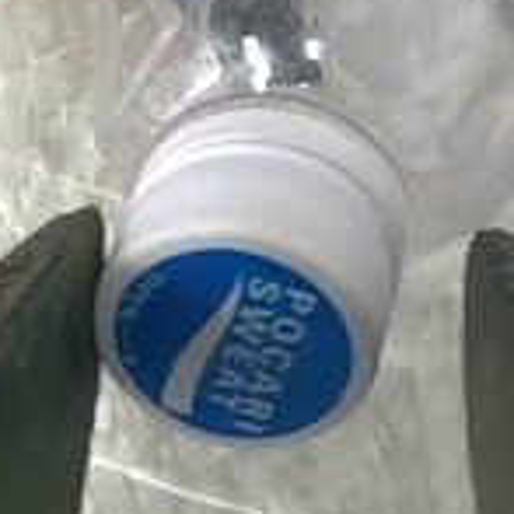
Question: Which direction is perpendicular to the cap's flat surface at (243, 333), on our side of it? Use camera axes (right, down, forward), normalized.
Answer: [-0.20, 0.53, -0.82]

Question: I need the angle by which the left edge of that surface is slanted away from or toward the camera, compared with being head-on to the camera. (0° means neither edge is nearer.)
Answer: 15° away.

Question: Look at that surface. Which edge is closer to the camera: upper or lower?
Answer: Upper.

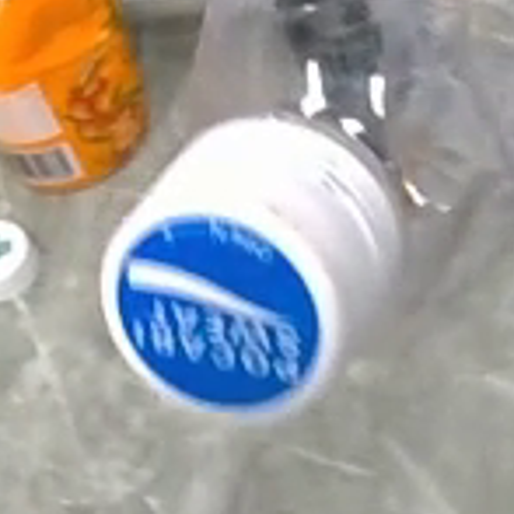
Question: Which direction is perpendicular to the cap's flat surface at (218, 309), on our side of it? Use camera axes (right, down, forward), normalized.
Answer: [-0.39, 0.48, -0.78]

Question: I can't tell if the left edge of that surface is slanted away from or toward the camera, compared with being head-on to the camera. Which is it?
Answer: Away.

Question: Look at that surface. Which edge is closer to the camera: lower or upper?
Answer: Upper.

